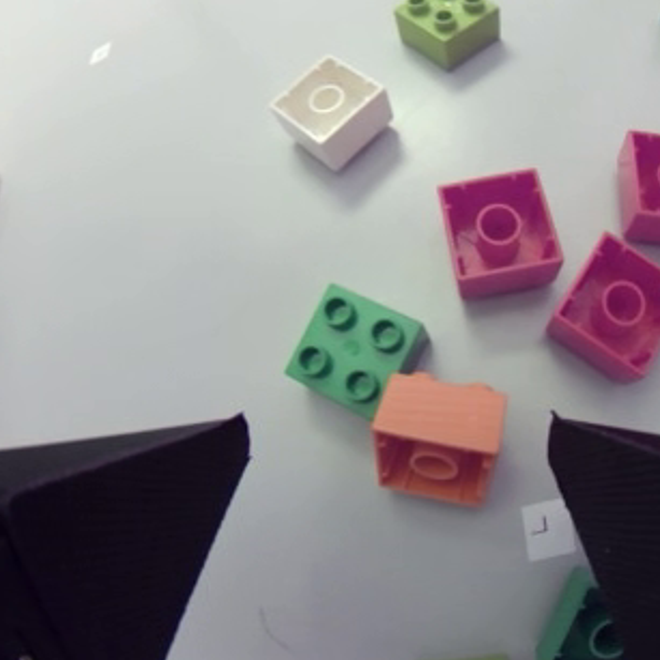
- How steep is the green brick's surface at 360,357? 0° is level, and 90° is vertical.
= 1 degree
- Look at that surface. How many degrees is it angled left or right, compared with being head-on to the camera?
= 15 degrees left
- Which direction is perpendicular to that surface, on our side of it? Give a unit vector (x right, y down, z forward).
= [-0.31, -0.23, -0.92]
